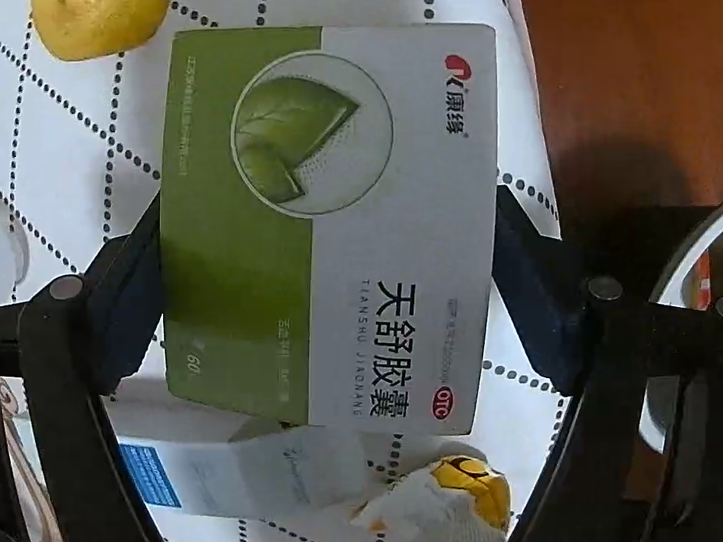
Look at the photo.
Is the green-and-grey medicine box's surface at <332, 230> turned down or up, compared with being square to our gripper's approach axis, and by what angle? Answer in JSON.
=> {"direction": "up", "degrees": 26}
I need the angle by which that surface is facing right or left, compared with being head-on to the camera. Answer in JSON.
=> {"direction": "left", "degrees": 10}
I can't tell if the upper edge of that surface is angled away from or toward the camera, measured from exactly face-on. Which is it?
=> Toward
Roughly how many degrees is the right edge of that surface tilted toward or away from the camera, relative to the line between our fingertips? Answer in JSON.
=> {"direction": "toward", "degrees": 10}
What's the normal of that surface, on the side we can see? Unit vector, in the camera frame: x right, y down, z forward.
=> [-0.11, 0.23, -0.97]
